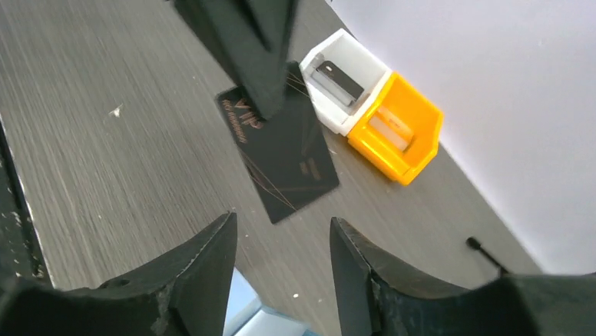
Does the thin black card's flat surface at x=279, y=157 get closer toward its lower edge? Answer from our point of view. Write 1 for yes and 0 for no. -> 0
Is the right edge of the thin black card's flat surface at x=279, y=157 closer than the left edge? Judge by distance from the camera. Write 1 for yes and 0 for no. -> 0
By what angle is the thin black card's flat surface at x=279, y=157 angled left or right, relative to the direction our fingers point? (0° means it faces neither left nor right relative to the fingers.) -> 25 degrees right
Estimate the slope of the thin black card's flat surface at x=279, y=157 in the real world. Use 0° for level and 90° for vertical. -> 48 degrees
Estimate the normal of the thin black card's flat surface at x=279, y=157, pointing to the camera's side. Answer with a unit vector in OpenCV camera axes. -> x=0.38, y=0.21, z=-0.90
